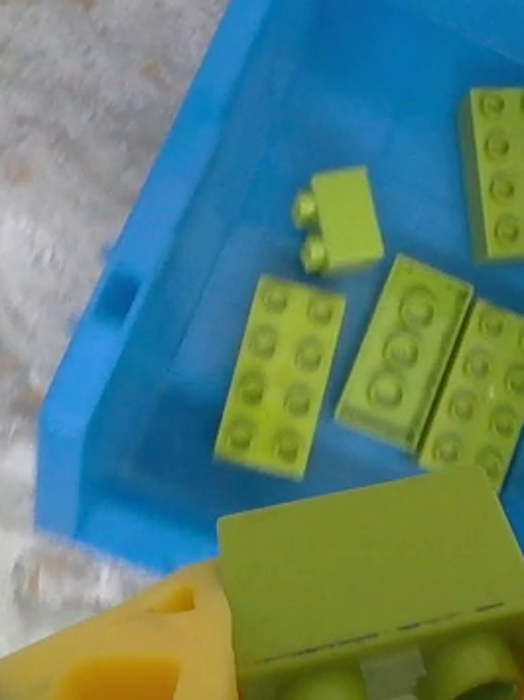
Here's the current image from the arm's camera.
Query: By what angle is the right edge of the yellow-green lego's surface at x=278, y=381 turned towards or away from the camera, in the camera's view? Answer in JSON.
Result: {"direction": "away", "degrees": 3}
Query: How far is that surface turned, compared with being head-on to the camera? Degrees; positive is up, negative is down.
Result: 2
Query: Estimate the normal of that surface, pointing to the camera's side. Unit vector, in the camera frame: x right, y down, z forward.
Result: x=0.04, y=-0.07, z=-1.00
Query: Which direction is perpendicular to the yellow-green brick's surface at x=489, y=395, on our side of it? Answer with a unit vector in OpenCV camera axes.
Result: x=-0.03, y=-0.06, z=-1.00
